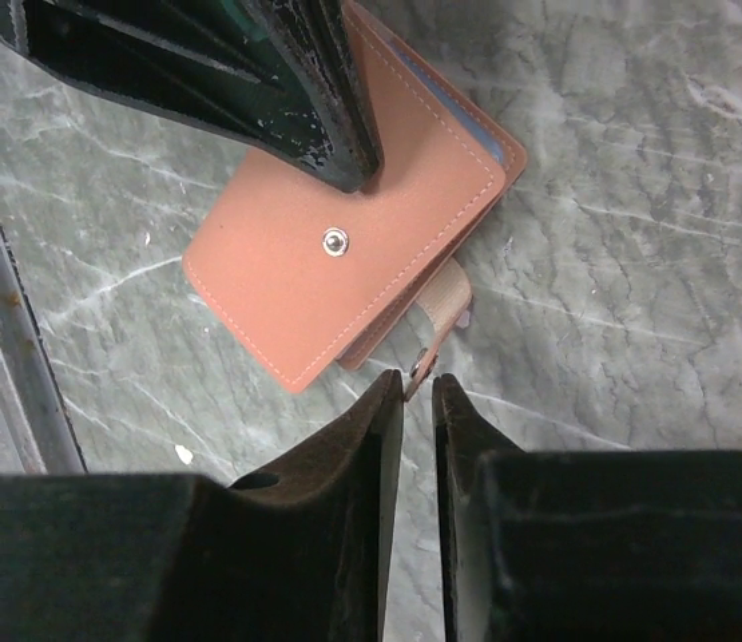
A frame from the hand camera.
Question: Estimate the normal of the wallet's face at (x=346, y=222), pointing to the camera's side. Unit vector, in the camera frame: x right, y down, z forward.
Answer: x=-0.39, y=0.23, z=-0.89

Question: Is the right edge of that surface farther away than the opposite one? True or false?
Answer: False

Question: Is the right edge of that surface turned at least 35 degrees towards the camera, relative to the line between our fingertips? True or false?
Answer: False

